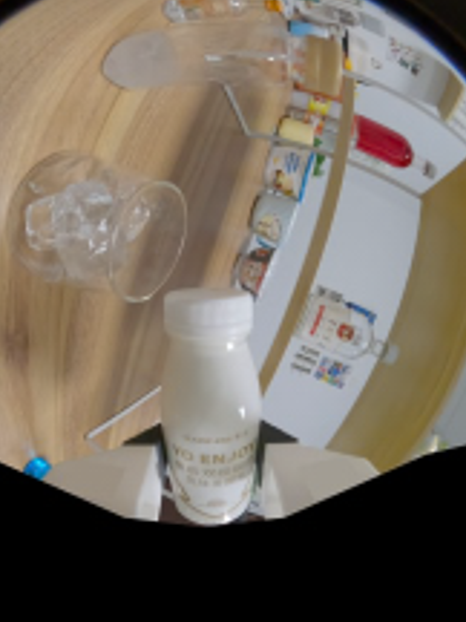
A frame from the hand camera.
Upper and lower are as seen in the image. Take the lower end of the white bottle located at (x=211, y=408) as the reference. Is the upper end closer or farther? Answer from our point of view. closer
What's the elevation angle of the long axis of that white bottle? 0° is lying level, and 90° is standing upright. 21 degrees
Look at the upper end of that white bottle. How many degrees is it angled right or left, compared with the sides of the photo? 1 degree left
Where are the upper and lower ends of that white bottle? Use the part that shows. (x=209, y=289) and (x=211, y=523)
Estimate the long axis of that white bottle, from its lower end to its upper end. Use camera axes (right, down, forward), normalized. x=-0.01, y=-0.99, z=-0.11
